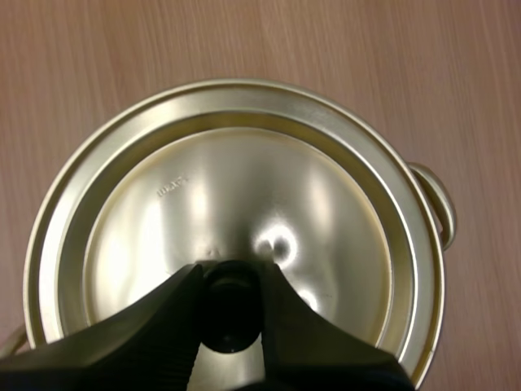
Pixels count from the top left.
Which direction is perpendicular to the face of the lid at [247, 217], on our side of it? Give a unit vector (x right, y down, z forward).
(0.02, -0.05, -1.00)

